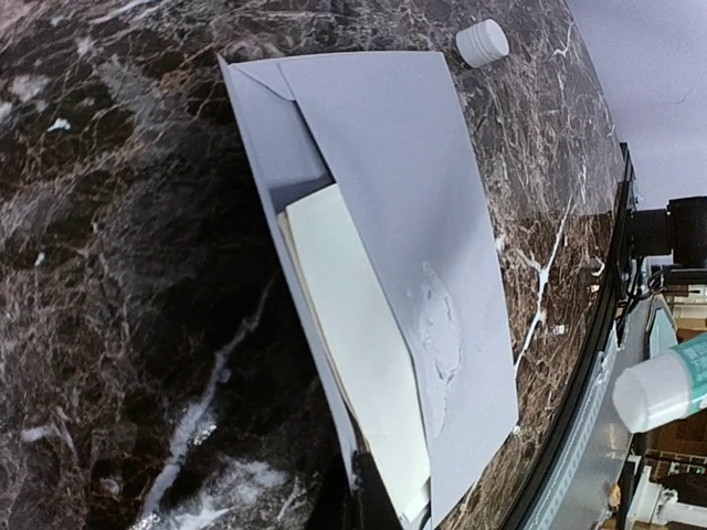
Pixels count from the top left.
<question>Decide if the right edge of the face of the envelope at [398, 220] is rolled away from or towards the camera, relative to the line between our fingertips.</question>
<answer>Away from the camera.</answer>
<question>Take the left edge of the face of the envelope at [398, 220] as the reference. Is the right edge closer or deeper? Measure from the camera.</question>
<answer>Deeper.</answer>
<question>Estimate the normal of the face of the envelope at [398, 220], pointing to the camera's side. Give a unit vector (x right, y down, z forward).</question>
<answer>[0.65, -0.05, -0.76]</answer>
